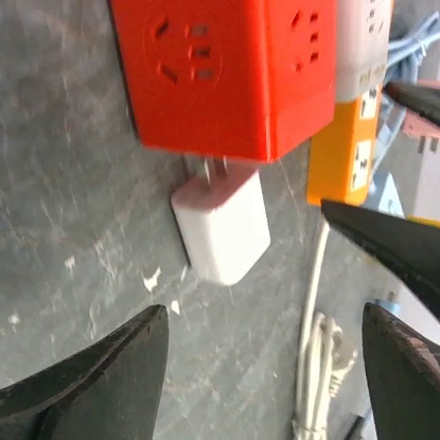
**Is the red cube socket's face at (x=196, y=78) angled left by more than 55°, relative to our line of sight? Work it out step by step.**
Normal (right, down, forward): x=-0.54, y=0.44, z=-0.72
Result: no

